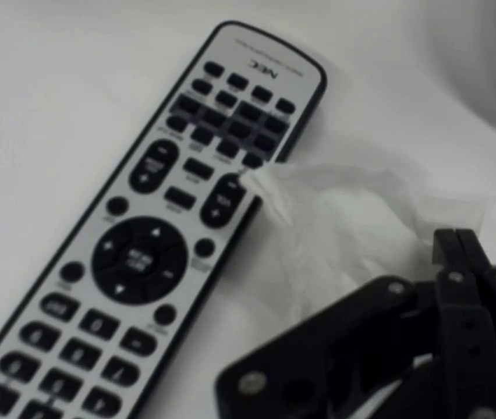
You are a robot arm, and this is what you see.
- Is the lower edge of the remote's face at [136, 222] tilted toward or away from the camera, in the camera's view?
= Toward the camera.
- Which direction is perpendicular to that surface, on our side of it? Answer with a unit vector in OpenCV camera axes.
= [-0.07, -0.23, -0.97]
